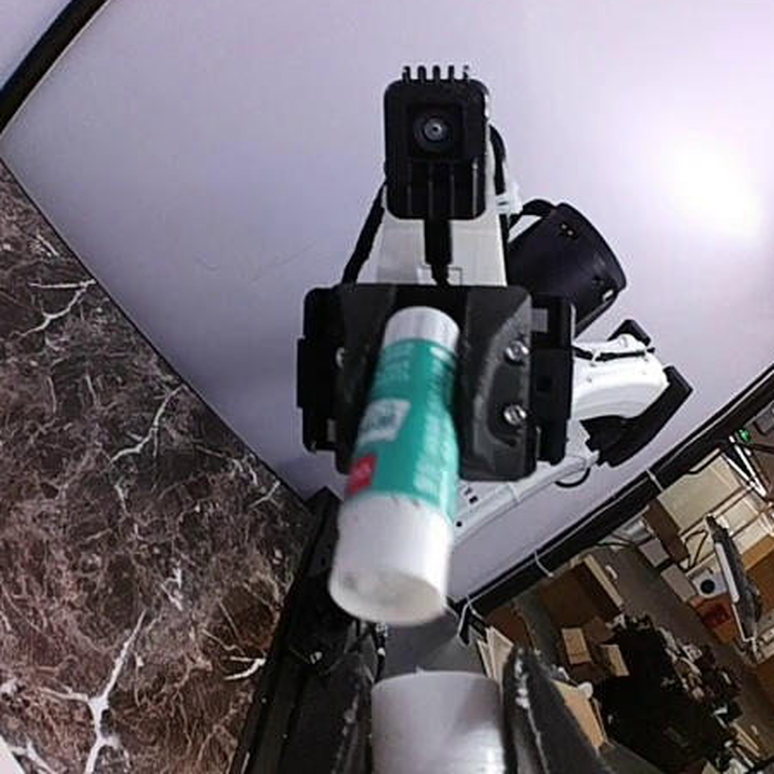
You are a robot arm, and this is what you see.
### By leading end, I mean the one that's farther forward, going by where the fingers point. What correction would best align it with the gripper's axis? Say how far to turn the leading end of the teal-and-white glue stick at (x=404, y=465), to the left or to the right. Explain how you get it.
Ends: upper (x=421, y=307); lower (x=388, y=623)
Axis, lower to upper (right, down, forward): x=0.10, y=-0.66, z=0.74
Fingers: x=0.07, y=-0.44, z=0.90
Result: Turn it 3 degrees left.

